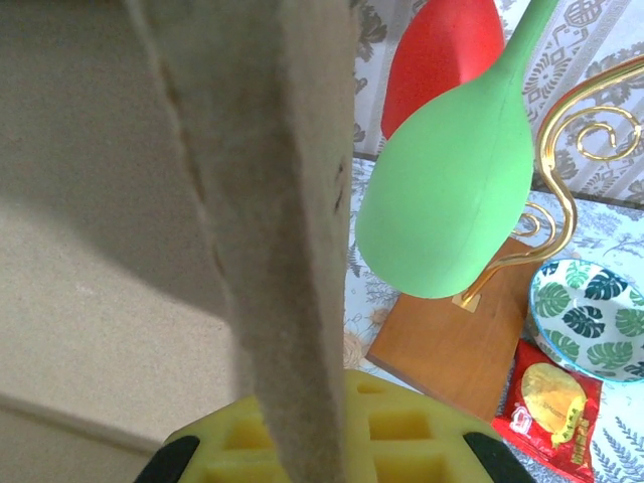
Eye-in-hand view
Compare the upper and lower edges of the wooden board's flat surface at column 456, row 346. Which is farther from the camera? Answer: The upper edge
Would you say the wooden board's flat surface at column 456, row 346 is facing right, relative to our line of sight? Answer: Yes
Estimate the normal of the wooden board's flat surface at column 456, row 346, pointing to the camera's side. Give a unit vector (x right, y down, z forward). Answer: (0.08, -0.57, -0.82)
